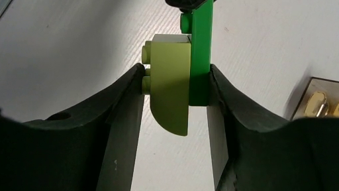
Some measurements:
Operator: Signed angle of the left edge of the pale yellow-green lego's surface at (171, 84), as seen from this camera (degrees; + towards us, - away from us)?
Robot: -2
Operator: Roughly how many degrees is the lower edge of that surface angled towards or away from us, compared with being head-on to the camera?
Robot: 17 degrees away
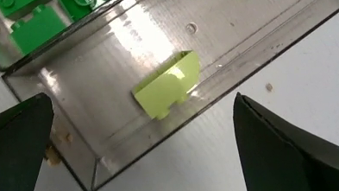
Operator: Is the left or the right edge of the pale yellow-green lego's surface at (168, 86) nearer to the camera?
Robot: left
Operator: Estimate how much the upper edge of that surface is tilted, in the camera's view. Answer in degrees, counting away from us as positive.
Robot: -3
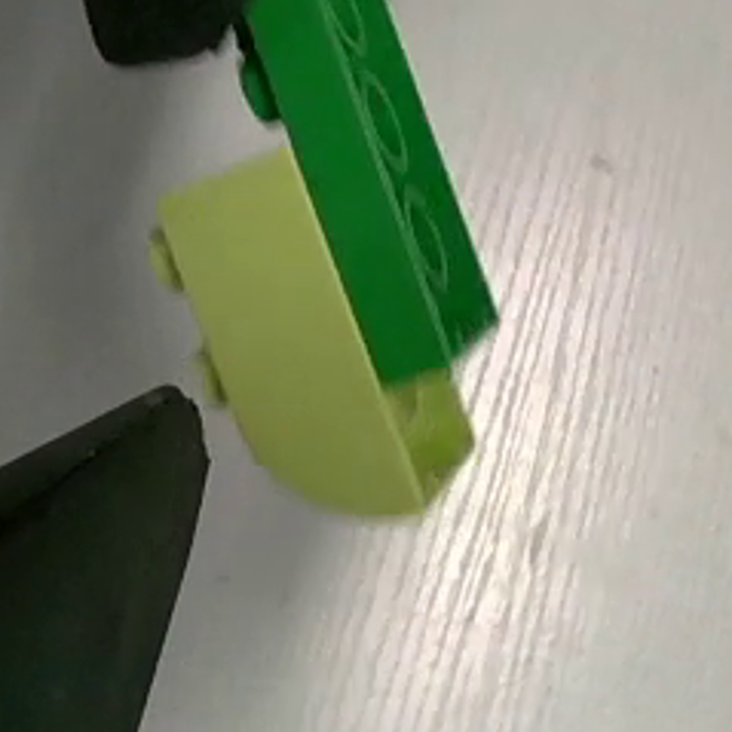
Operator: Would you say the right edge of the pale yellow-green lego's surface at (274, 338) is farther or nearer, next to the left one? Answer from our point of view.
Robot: nearer
